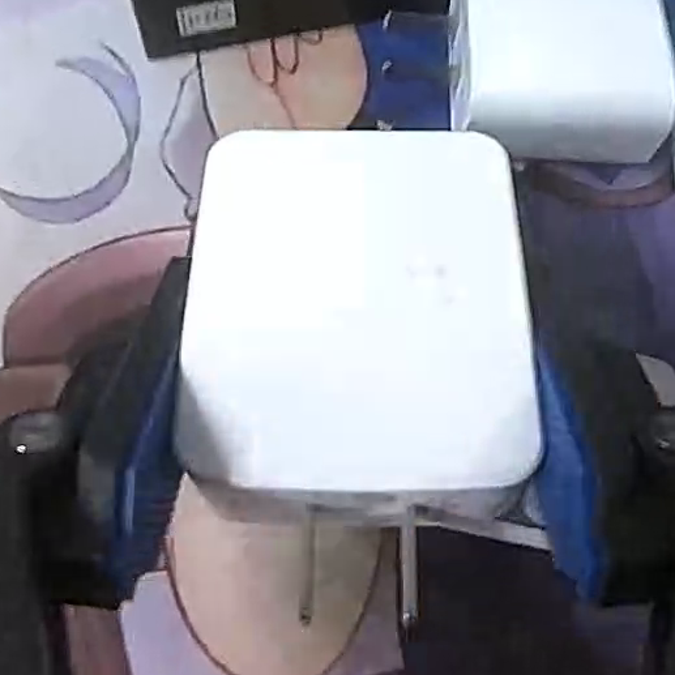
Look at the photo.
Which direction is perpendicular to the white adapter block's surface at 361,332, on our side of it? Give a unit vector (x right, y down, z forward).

x=-0.01, y=-0.35, z=-0.94

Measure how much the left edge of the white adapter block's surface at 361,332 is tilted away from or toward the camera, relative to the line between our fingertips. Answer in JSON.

{"direction": "none", "degrees": 0}

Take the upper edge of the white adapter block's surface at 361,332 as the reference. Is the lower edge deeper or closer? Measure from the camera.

Closer

